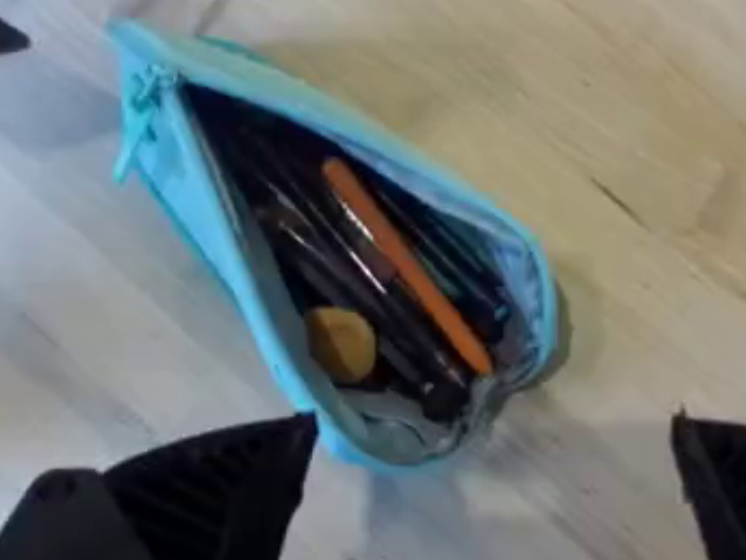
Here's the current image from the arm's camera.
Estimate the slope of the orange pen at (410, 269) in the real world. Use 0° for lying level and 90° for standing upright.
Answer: 5 deg
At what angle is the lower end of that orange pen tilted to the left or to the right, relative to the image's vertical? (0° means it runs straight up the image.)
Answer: Right by 38 deg
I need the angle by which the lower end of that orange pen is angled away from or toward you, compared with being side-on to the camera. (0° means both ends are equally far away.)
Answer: Toward by 8 deg
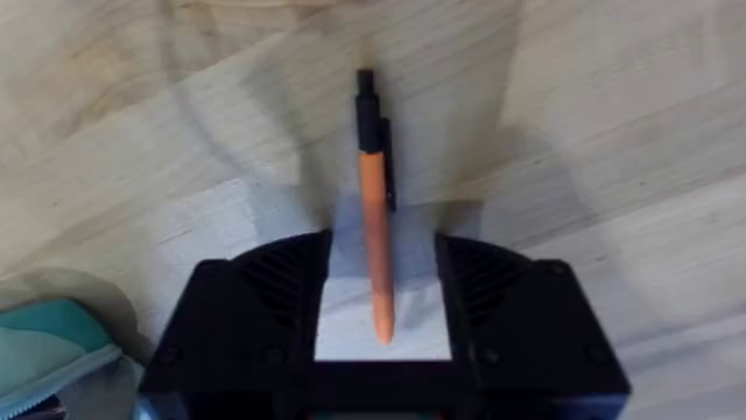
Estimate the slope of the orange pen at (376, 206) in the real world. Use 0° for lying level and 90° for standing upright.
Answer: 1 deg
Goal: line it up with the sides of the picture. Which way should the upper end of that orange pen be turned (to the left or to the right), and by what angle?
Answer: Turn it right by 3 deg
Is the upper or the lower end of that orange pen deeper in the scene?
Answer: Lower
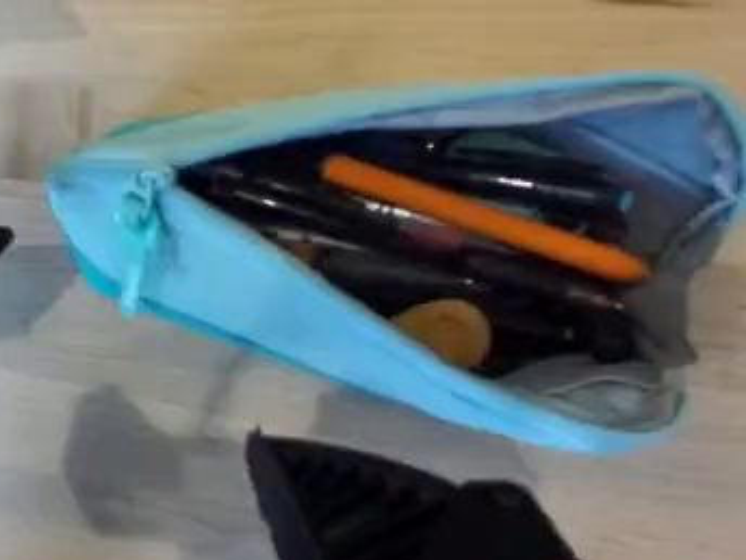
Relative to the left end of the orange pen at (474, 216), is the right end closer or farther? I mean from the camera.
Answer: Farther
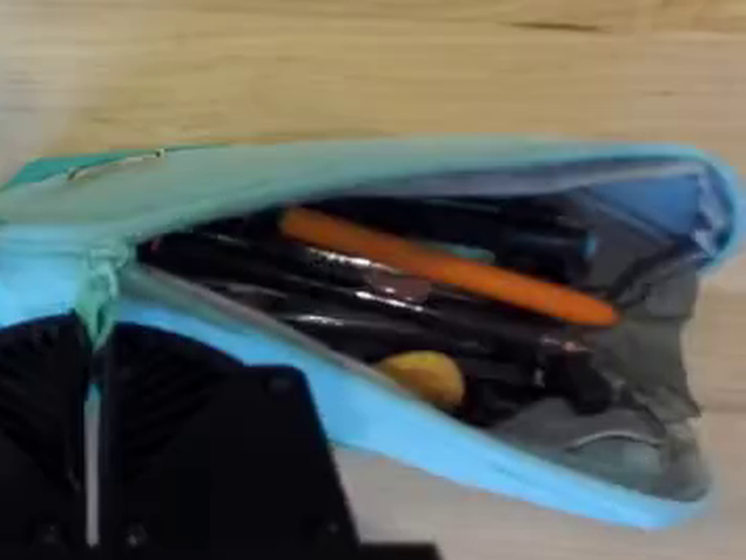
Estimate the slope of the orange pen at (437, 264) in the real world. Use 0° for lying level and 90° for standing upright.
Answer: 5 deg
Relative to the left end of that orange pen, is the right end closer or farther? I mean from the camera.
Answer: Farther
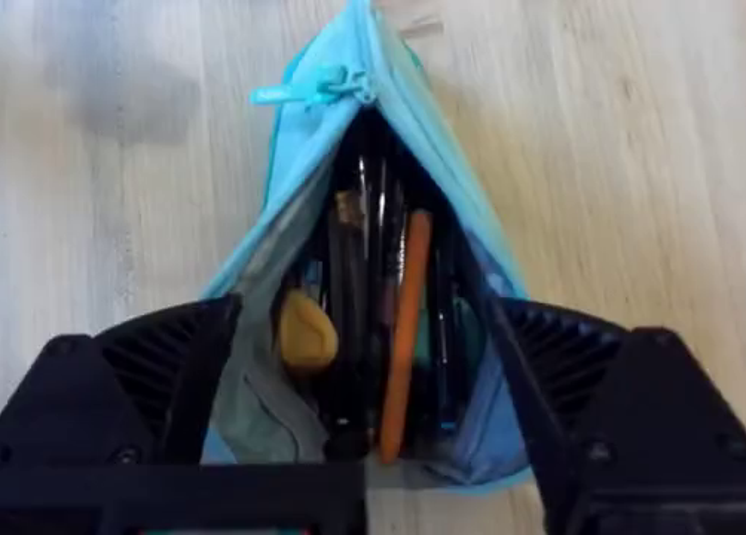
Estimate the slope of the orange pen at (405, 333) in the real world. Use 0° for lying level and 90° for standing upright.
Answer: 5 deg
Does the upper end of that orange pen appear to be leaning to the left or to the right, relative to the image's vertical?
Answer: Right
